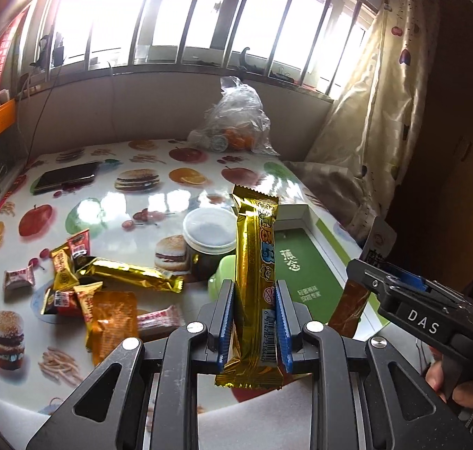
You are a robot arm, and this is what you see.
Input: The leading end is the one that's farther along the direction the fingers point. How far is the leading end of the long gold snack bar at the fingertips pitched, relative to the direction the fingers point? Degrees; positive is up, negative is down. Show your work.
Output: Ends: upper <256, 186>; lower <253, 388>
Axis, lower to upper (right, down, forward): x=0.06, y=-0.83, z=0.55
Fingers: x=0.06, y=-0.23, z=0.97
Result: 43
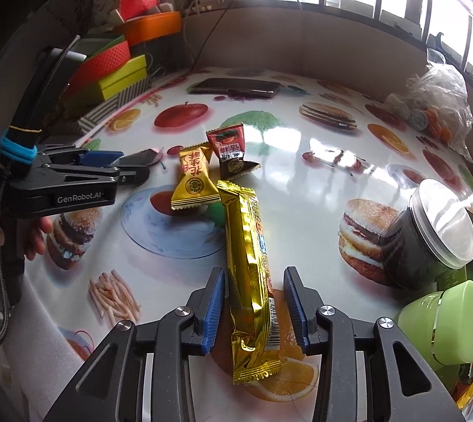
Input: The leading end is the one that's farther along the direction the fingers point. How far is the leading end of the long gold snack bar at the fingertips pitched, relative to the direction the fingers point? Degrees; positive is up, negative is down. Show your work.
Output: Ends: upper <240, 178>; lower <258, 381>
Axis, lower to upper (right, down, forward): x=-0.05, y=-0.88, z=0.47
Fingers: x=0.07, y=-0.21, z=0.98
Result: 50
